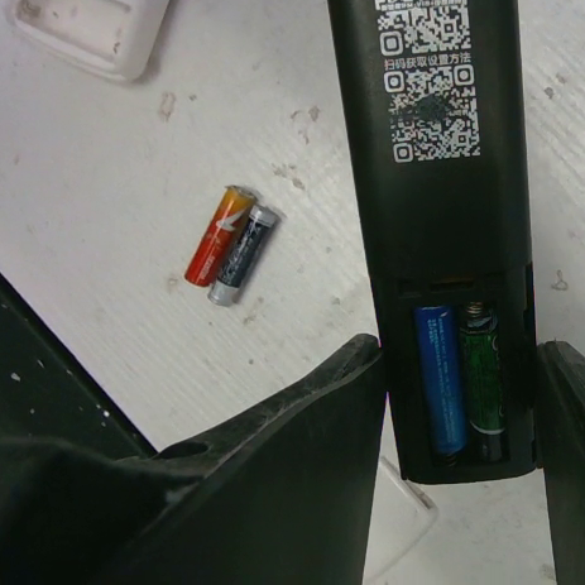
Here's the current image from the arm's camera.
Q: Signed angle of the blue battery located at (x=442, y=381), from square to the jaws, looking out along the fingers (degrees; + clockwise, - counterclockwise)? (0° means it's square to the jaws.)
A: -7
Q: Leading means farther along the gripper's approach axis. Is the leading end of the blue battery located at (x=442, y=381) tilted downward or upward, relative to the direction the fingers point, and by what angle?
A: 60° upward.
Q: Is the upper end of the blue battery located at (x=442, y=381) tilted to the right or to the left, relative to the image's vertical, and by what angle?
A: 8° to the left.
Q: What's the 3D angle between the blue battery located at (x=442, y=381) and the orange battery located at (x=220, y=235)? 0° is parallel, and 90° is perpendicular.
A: 38°.
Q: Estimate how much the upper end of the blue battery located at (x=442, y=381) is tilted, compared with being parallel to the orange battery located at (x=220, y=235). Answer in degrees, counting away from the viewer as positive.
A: -12
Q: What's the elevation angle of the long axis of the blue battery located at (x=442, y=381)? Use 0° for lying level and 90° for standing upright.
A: 15°.
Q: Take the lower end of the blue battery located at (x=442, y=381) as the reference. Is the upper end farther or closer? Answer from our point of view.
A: Closer.
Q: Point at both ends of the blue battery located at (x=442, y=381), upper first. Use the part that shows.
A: (x=431, y=306) and (x=453, y=459)
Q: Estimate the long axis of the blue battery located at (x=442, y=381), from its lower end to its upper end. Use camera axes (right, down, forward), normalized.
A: (-0.20, -0.93, -0.30)
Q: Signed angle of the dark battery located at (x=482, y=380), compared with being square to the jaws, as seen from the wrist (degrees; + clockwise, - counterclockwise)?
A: -7
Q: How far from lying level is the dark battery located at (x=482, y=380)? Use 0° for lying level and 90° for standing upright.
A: 15°.
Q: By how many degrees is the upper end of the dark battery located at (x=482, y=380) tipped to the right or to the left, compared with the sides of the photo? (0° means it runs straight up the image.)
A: 6° to the left.
